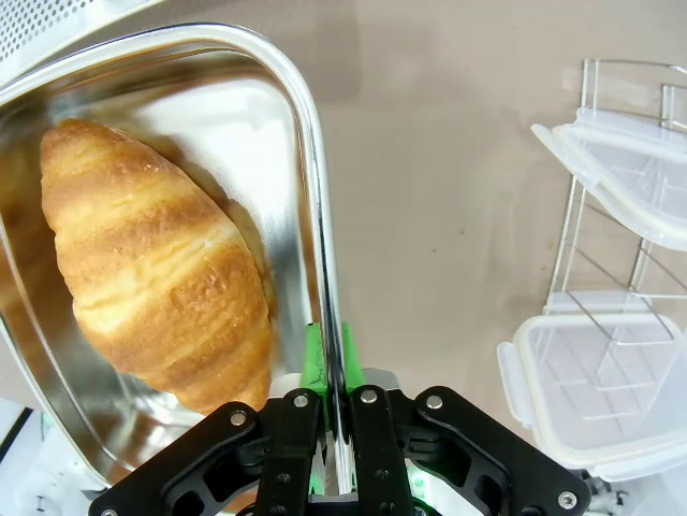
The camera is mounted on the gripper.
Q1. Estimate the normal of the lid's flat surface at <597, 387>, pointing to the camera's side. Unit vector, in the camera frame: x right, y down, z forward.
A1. (0.08, -0.79, -0.61)

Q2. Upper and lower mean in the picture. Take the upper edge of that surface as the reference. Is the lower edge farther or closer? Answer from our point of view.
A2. Closer

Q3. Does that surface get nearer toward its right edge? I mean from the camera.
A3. Nope

